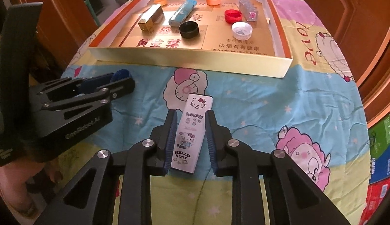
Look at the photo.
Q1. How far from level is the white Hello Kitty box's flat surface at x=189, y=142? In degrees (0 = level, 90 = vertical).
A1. 5°

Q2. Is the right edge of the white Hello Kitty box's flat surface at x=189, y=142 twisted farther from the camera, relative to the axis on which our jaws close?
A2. no

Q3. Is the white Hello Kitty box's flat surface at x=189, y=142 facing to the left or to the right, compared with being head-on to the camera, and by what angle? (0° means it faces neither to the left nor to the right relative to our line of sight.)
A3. 11° left

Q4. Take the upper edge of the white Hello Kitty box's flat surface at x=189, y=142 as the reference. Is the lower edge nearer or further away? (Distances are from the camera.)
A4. nearer

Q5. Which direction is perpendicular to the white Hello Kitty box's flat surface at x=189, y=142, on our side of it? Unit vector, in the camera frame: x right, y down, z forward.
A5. x=-0.15, y=-0.34, z=-0.93

